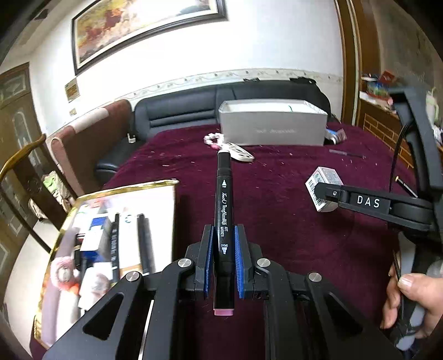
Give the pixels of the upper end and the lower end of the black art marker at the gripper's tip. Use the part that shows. x=225, y=150 and x=223, y=315
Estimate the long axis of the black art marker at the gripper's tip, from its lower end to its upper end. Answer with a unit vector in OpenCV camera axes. [0.02, -0.79, 0.61]
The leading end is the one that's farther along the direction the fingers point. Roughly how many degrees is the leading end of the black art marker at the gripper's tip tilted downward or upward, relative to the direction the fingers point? upward by 40°
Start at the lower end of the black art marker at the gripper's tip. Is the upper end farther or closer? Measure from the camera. farther
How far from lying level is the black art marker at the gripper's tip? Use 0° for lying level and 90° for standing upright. 16°
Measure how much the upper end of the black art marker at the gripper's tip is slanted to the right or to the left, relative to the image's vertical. to the right by 1°
